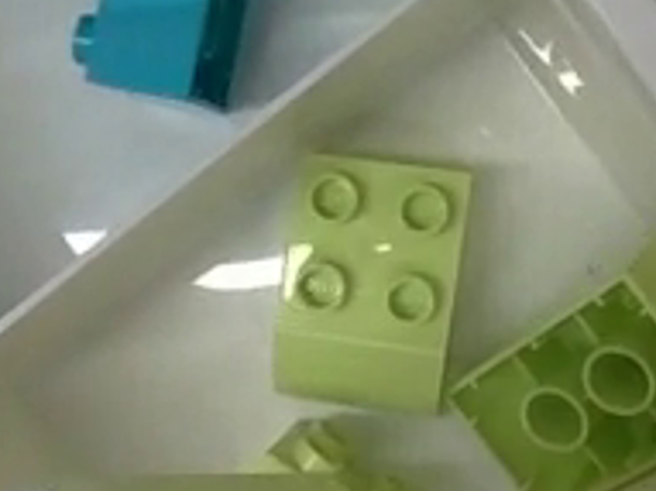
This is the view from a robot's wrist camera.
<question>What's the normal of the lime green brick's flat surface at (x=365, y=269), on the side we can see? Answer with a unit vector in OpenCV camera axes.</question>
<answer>x=-0.13, y=0.04, z=-0.99</answer>
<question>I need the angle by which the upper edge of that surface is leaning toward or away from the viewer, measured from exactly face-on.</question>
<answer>toward by 3°</answer>
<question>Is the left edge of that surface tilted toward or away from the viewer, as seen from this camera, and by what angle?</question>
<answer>away by 6°</answer>
